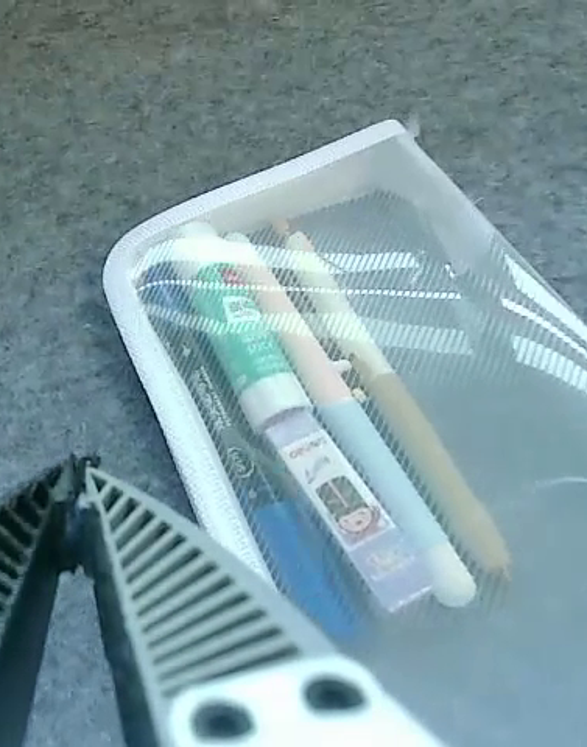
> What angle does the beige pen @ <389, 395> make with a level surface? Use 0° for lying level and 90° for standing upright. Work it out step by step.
Ends: upper <288, 236>; lower <504, 575>
Axis, lower to upper (right, down, forward): [-0.40, -0.76, 0.51]
Up: [0.04, -0.56, -0.83]
Result: 0 degrees
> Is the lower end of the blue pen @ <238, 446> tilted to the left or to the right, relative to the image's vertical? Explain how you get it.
Ends: lower <343, 640>; upper <144, 272>
Result: to the right
